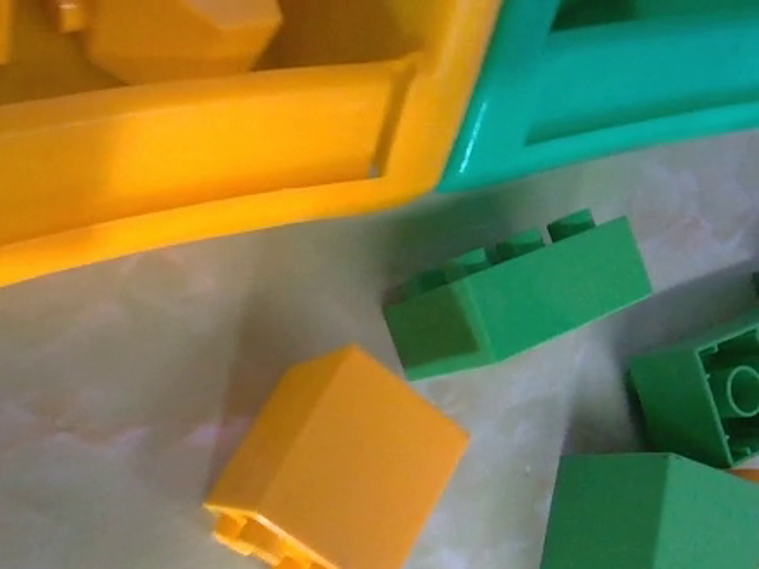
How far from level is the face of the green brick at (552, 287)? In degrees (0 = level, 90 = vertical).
0°
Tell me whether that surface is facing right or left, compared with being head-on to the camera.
right
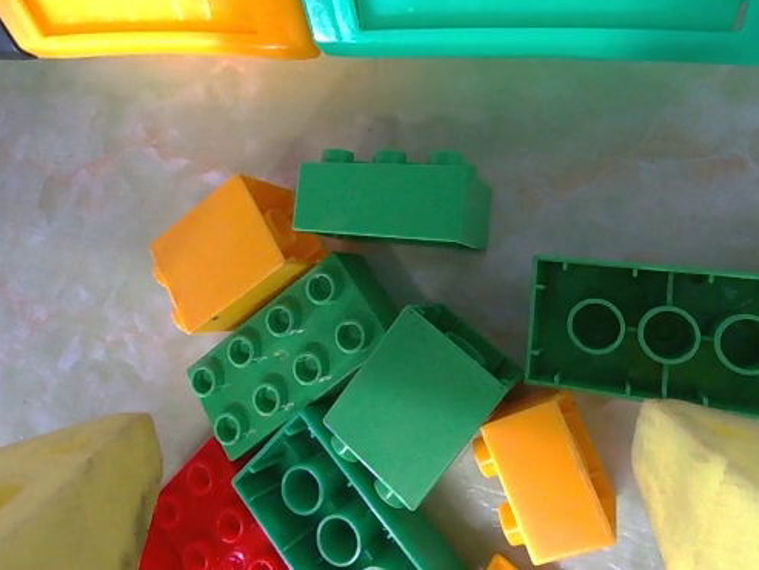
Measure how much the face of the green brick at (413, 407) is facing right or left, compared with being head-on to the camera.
19° left
